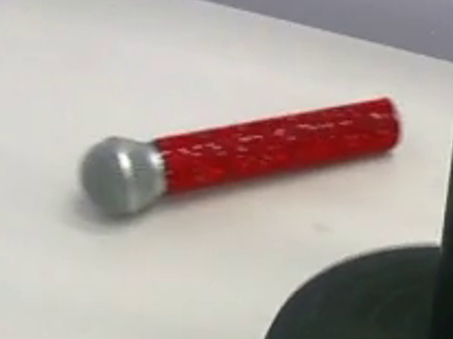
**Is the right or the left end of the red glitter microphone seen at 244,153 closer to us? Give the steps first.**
Ends: right 399,123; left 82,186
Axis, left to right (right, down, forward): [0.92, -0.21, 0.32]
Result: Left.

